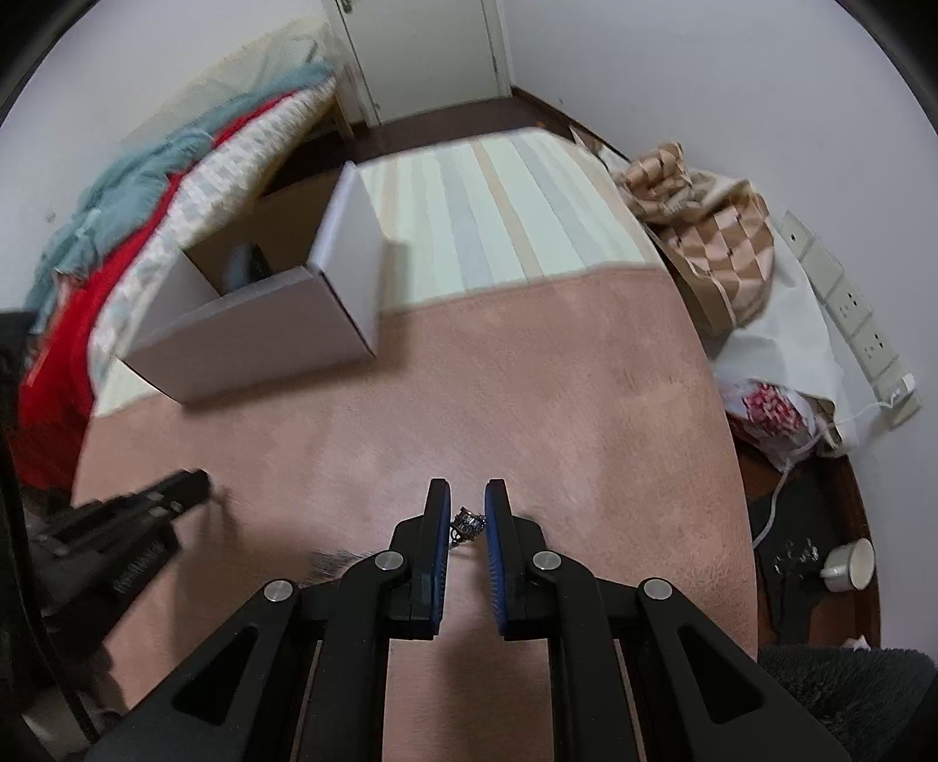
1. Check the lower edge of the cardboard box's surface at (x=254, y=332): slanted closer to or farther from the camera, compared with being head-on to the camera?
Farther
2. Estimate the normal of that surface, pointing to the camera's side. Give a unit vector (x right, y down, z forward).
(0.10, 0.84, -0.53)
